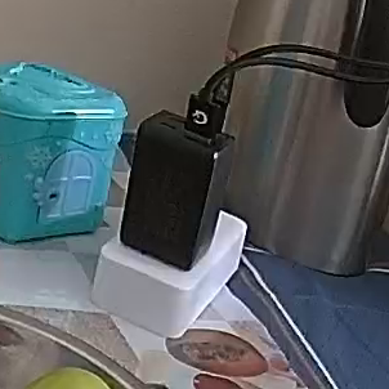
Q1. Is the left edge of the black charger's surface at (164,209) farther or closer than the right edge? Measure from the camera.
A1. farther

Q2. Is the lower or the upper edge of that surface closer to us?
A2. upper

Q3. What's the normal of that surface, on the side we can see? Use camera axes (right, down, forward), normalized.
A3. (-0.25, 0.29, -0.92)

